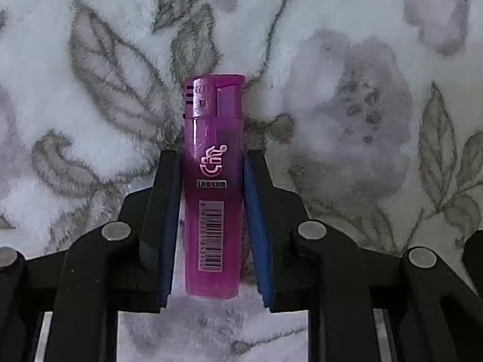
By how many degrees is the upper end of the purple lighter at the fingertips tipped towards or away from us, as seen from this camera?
towards us by 14 degrees
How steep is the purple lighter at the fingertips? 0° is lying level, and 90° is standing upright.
2 degrees
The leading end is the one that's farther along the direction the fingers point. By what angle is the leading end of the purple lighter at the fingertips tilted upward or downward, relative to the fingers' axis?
upward by 69 degrees
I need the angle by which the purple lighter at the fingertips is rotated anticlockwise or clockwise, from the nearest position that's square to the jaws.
clockwise by 1 degree
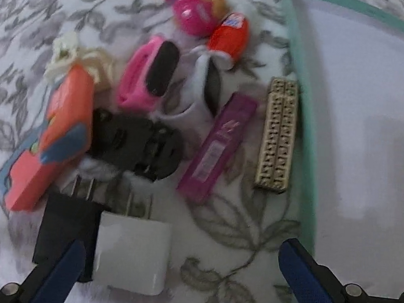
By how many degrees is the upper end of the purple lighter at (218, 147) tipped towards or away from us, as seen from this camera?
away from us by 19 degrees
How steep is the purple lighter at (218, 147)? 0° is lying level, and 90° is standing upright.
0 degrees
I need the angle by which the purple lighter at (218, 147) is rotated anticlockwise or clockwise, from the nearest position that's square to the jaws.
clockwise by 33 degrees
